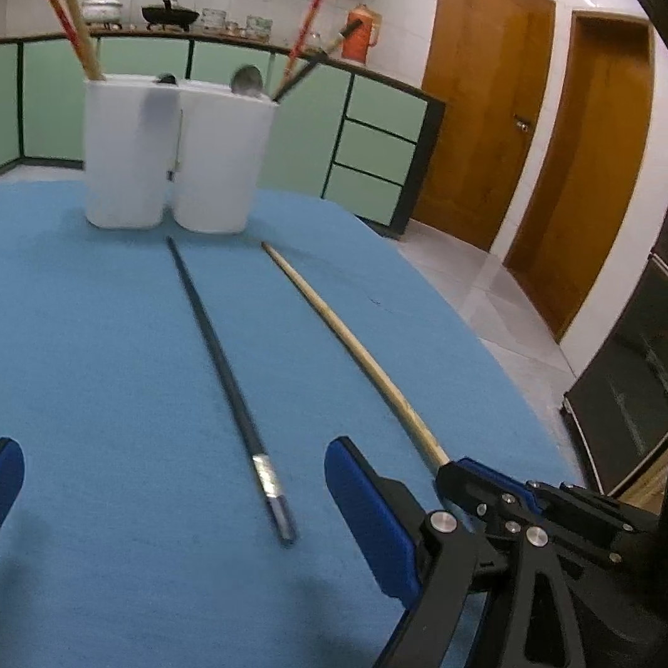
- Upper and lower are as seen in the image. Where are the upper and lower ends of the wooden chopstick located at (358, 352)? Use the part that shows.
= (264, 244) and (441, 466)
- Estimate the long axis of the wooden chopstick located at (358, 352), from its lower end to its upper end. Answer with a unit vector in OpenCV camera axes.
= x=-0.54, y=-0.65, z=0.53
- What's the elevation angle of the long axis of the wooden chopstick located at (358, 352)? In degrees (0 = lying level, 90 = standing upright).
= 0 degrees
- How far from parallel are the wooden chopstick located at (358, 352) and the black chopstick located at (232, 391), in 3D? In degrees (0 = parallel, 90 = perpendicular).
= 5 degrees
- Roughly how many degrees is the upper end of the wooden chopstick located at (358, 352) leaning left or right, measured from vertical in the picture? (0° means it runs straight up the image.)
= Left by 38 degrees
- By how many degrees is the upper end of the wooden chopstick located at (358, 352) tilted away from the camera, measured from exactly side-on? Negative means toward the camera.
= 32
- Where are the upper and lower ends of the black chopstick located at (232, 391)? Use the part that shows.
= (167, 237) and (292, 545)
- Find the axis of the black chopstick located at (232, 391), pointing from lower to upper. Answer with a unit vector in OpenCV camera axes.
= x=-0.48, y=-0.65, z=0.59
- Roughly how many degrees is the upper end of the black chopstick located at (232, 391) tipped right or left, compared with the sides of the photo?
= Left by 22 degrees
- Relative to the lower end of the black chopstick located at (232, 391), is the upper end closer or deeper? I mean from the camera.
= Deeper
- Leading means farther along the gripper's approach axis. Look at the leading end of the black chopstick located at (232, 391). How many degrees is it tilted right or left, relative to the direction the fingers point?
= Left by 13 degrees
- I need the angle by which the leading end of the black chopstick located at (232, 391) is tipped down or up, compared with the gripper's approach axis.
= Up by 27 degrees
